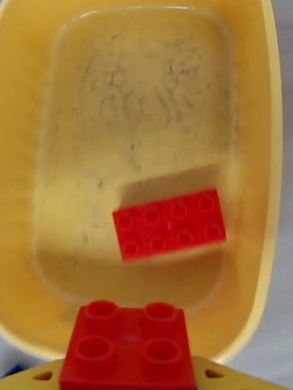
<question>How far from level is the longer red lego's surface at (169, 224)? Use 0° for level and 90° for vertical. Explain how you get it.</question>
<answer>Normal (right, down, forward): [-0.14, -0.04, -0.99]
Up: [-0.17, -0.01, -0.99]
Result: 2°.</answer>
